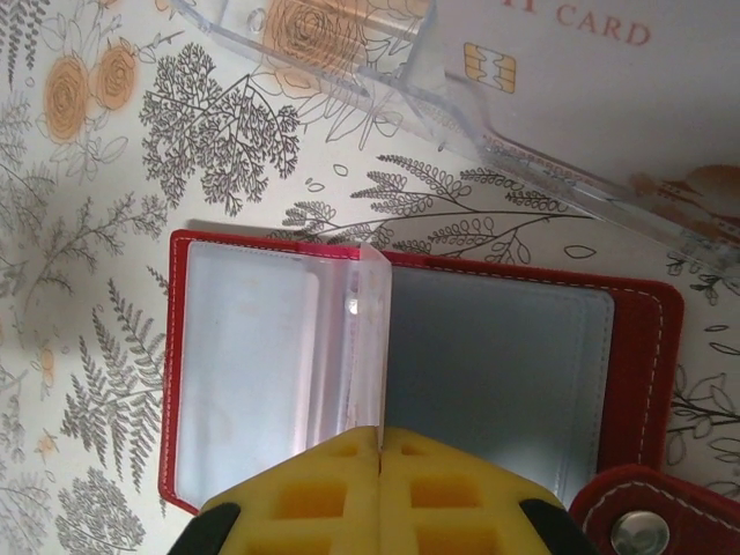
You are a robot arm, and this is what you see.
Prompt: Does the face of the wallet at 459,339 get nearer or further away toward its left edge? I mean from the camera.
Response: Further away

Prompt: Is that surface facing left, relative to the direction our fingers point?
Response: Yes

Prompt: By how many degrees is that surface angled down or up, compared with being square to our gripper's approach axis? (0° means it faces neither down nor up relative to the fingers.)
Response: 26° up

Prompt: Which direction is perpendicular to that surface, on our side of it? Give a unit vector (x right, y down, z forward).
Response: x=-0.50, y=0.00, z=-0.87

